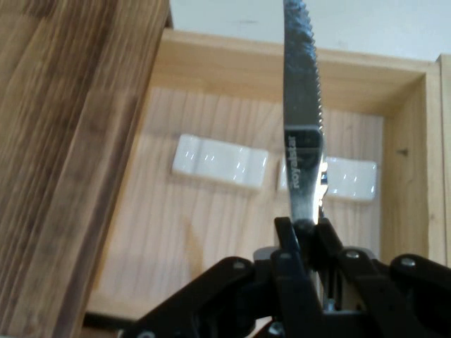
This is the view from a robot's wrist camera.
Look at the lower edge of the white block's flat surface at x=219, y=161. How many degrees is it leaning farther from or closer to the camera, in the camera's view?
19° closer to the camera.
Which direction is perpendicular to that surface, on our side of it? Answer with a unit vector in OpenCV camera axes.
x=-0.03, y=-0.31, z=-0.95
